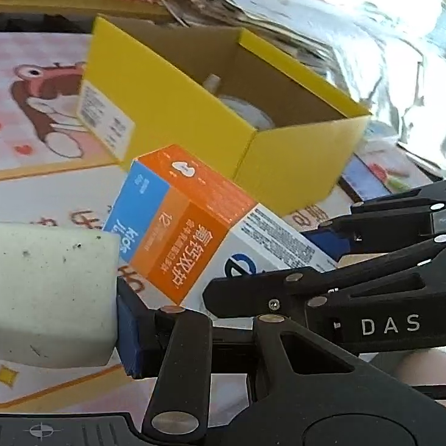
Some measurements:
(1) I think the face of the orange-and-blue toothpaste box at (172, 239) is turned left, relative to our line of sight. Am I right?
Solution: Yes.
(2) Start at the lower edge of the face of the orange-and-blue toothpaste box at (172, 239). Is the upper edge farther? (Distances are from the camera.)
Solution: No.
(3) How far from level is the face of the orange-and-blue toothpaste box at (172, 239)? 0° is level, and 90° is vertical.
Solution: 82°.
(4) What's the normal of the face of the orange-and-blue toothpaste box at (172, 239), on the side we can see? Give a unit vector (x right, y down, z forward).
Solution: [-0.40, 0.27, -0.88]
